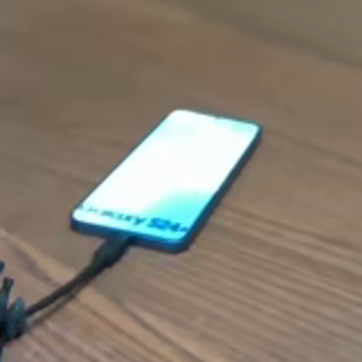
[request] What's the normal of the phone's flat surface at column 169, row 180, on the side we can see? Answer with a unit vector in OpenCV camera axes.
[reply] [0.00, -0.85, -0.53]
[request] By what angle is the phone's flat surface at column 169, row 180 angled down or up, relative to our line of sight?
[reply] 58 degrees up
